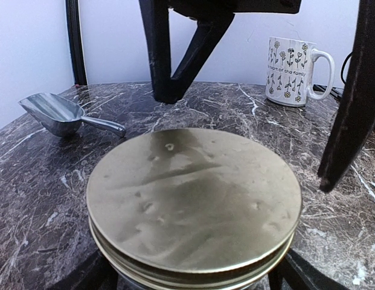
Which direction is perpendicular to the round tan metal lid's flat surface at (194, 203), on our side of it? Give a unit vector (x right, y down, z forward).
(0.01, -0.87, -0.50)
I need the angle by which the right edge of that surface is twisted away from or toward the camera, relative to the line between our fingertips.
2° away from the camera
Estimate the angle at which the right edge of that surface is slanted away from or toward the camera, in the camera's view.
2° away from the camera
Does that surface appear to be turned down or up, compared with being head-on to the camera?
up
